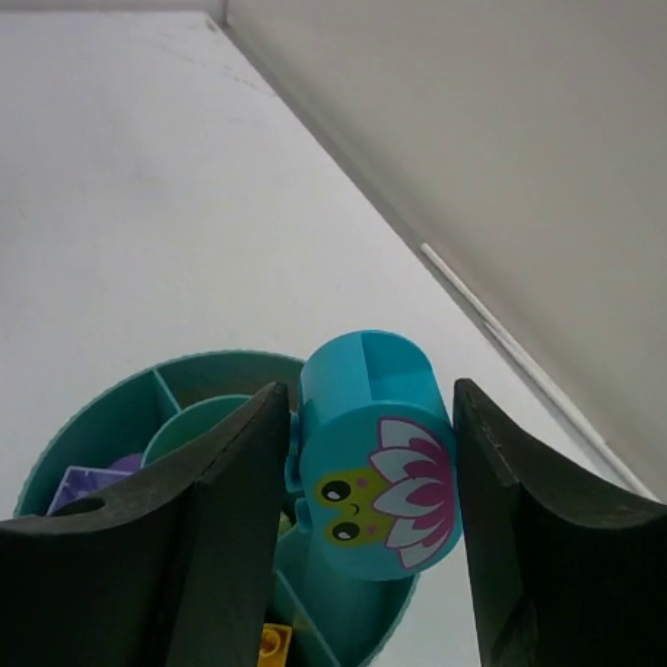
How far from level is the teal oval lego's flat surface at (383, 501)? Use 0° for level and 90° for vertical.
70 deg.

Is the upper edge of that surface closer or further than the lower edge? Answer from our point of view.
Closer.

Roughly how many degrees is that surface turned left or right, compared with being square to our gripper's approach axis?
Right by 7 deg.

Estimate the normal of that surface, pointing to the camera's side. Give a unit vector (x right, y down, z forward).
[0.01, 0.45, -0.89]

